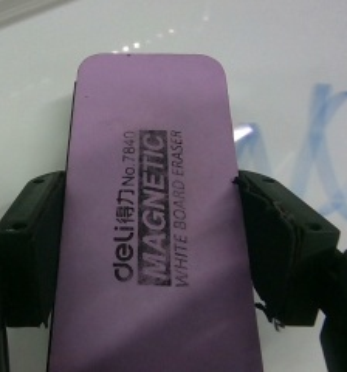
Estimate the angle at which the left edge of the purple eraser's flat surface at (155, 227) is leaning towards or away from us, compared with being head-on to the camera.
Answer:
Towards us by 5°
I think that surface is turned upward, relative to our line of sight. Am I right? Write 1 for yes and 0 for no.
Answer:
1
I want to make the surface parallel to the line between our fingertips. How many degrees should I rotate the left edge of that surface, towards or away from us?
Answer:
Turn it towards us by 1°
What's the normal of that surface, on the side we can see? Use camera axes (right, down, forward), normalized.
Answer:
[0.14, -0.36, -0.92]
